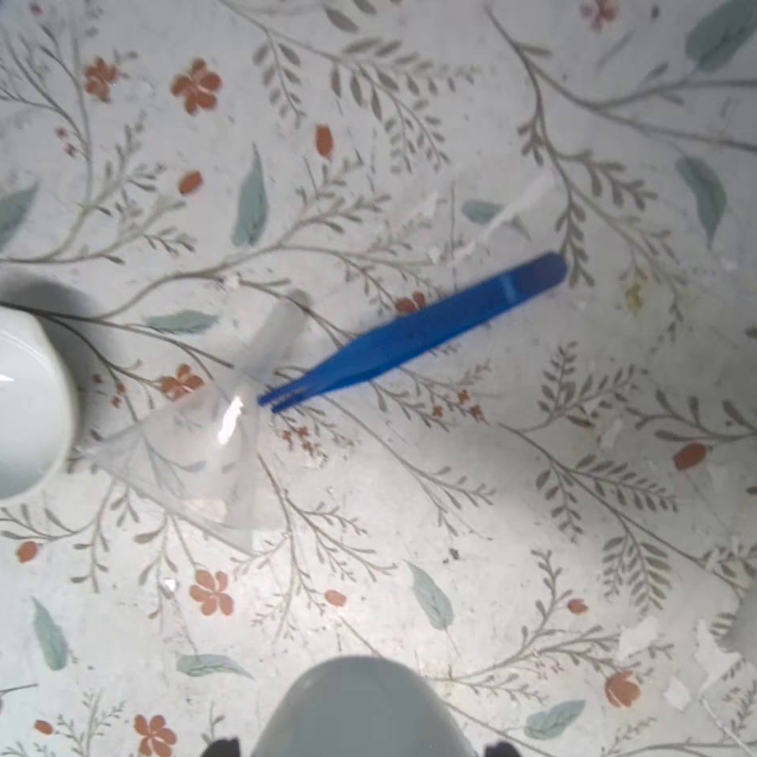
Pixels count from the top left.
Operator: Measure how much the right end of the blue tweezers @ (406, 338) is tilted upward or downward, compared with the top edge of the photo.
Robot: upward by 26 degrees
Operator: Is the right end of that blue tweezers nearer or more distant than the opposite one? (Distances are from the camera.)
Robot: more distant
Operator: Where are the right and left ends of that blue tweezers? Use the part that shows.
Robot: (564, 261) and (262, 408)
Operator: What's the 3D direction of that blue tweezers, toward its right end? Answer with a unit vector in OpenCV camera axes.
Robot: x=0.91, y=-0.41, z=0.11
